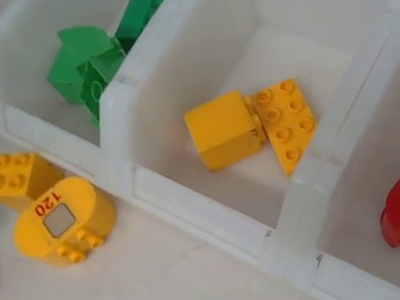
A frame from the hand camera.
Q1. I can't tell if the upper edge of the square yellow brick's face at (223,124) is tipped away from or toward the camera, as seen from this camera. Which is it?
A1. Away

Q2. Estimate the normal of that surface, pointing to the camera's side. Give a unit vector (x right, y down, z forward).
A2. (-0.26, -0.38, -0.89)

